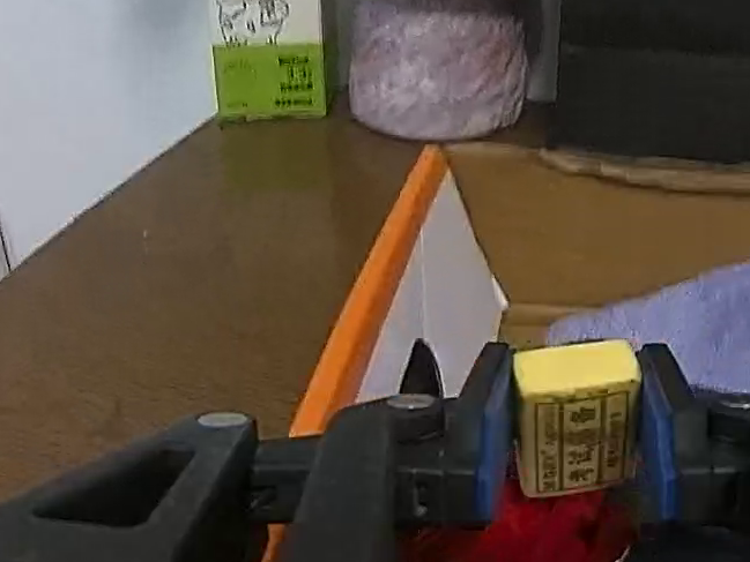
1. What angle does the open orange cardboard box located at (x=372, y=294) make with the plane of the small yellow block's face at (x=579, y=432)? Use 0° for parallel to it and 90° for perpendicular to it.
81 deg
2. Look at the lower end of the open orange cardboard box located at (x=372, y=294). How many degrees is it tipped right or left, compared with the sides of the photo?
24 deg left
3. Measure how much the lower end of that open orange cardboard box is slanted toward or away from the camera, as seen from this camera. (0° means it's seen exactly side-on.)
58 deg toward the camera
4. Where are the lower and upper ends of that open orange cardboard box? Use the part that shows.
(x=308, y=441) and (x=439, y=147)
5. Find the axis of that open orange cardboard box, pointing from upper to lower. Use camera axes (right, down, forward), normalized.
x=-0.24, y=0.51, z=-0.83
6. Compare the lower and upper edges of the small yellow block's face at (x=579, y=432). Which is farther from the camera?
the lower edge
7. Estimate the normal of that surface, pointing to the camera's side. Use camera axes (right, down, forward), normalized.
x=-0.09, y=0.48, z=-0.87
